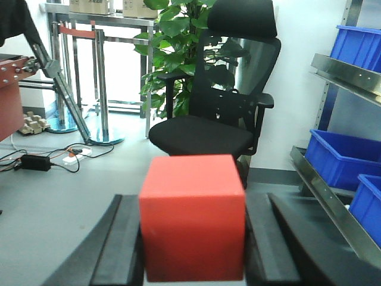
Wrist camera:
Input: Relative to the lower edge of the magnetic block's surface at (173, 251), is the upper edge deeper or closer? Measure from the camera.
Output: Closer
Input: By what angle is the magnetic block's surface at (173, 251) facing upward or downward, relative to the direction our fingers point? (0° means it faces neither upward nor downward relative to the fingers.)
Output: 1° up
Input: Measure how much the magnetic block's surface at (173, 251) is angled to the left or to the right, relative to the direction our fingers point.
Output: 1° right
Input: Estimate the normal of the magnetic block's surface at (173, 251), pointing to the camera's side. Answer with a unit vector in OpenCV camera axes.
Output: [0.03, 0.38, -0.92]
